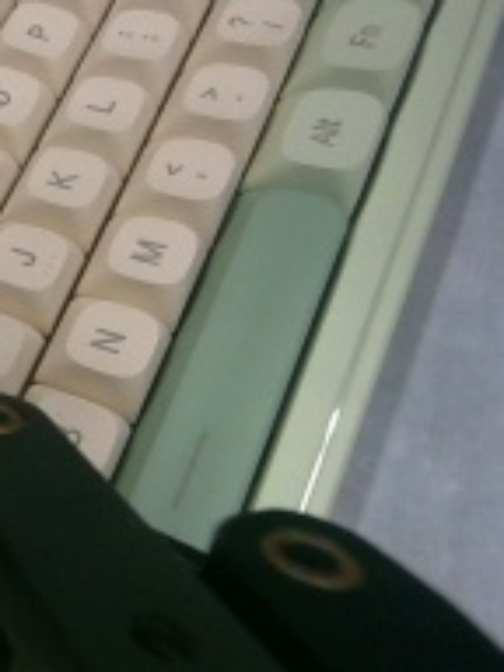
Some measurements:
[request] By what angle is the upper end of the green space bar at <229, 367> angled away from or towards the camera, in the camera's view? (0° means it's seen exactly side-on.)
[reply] Away by 30 degrees
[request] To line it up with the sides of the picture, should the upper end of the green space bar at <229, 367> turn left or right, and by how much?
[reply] Turn it left by 23 degrees
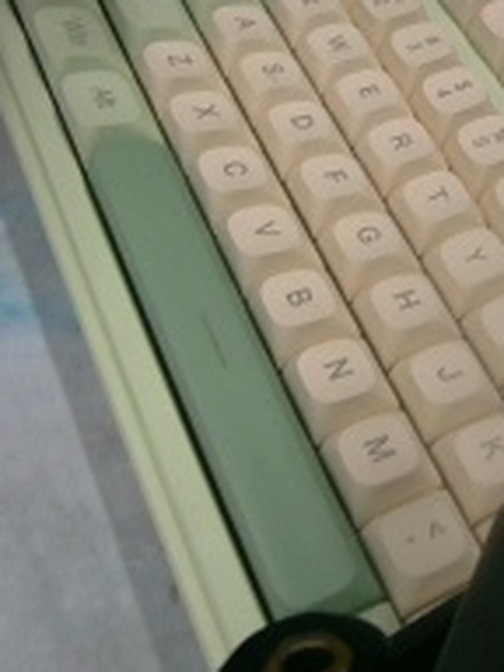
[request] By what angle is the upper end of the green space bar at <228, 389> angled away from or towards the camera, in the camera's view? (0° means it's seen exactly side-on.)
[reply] Away by 35 degrees
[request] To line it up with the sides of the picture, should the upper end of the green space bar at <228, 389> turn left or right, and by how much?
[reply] Turn it right by 25 degrees
